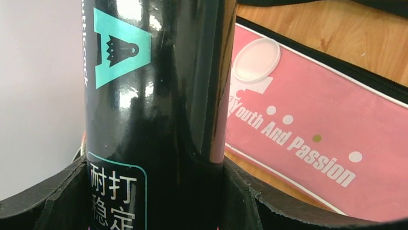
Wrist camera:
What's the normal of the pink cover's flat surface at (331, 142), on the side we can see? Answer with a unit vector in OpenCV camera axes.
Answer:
(-0.61, -0.38, -0.70)
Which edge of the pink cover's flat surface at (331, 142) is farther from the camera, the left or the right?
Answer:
the left edge
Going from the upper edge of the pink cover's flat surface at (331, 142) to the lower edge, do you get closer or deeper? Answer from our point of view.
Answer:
closer
